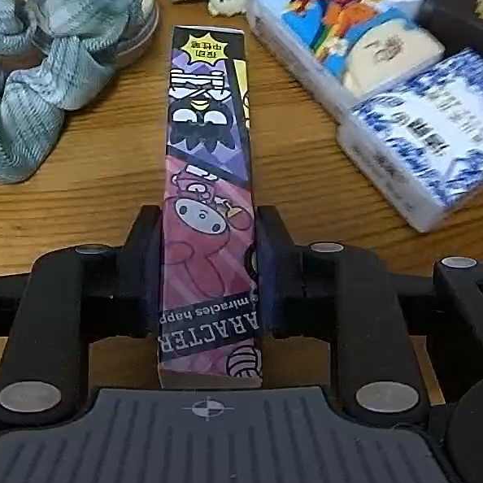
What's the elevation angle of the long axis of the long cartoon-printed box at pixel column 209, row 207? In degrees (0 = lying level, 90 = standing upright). 4 deg
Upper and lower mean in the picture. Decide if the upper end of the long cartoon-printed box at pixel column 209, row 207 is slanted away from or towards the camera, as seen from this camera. Away from the camera
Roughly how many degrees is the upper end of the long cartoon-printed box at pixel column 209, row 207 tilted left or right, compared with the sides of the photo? 0 deg
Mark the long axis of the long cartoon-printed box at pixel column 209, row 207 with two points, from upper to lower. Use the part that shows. column 209, row 26 and column 209, row 387
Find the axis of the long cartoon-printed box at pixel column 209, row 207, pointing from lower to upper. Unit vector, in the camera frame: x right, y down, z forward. x=-0.03, y=-0.84, z=0.54
